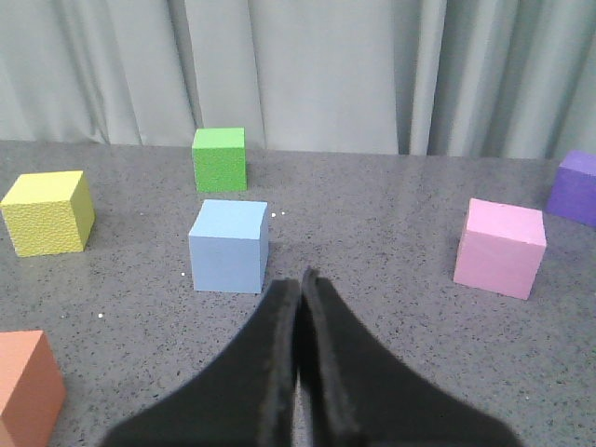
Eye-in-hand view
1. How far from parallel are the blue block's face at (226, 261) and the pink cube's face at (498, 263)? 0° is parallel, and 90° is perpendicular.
20 degrees
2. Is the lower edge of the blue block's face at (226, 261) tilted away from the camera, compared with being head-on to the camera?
Yes
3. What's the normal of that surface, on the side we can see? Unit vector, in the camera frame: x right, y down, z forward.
(-0.05, 0.56, -0.83)
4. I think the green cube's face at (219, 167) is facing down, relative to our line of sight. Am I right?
Yes
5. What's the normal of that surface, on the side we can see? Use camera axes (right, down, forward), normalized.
(0.12, 0.57, -0.82)
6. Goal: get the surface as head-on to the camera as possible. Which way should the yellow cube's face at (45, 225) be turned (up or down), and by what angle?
Turn it up by 34 degrees
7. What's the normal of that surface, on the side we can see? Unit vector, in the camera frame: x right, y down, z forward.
(0.20, 0.55, -0.81)
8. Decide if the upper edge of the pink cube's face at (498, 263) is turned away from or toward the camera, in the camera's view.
Toward
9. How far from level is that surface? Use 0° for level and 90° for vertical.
89 degrees
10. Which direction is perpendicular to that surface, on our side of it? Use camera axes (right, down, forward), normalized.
(-0.38, 0.51, -0.77)
